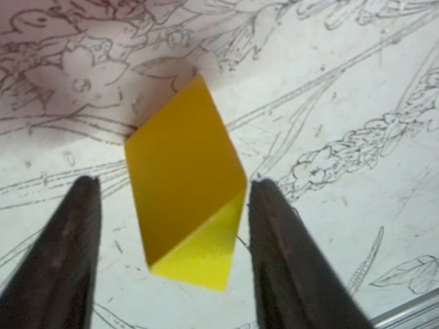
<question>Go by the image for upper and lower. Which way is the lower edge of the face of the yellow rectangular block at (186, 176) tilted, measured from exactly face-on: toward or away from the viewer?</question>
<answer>toward</answer>
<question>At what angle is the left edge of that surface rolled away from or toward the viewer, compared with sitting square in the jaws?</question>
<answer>36° away</answer>
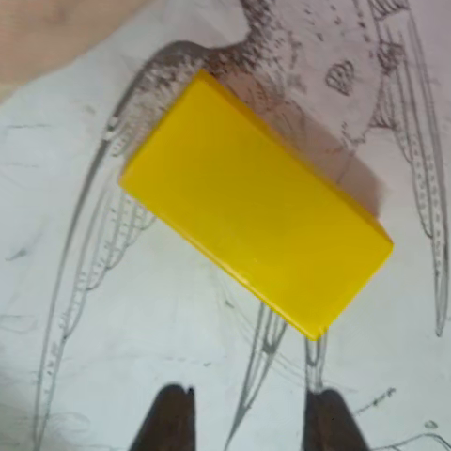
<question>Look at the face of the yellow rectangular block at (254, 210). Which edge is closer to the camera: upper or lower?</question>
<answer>upper</answer>
